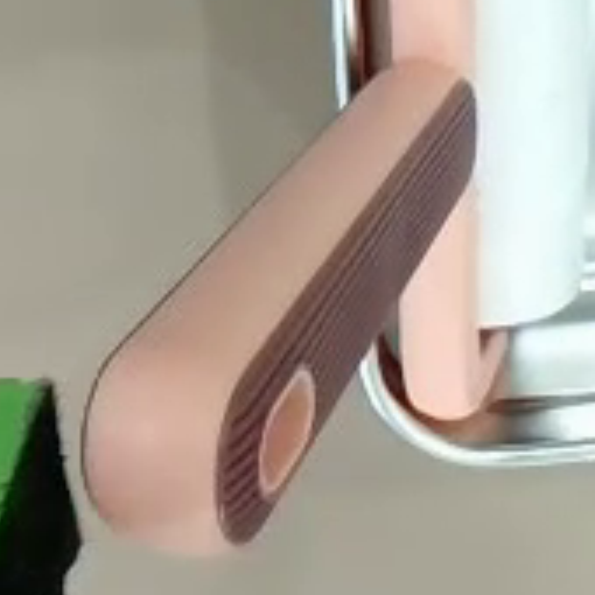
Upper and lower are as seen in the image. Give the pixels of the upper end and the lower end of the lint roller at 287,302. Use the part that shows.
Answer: 454,73 and 118,531
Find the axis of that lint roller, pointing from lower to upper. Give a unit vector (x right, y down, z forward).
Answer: x=0.36, y=-0.50, z=0.79
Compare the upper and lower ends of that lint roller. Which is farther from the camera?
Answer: The upper end.
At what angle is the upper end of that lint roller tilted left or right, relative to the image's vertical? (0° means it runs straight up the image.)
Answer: Right by 36 degrees.
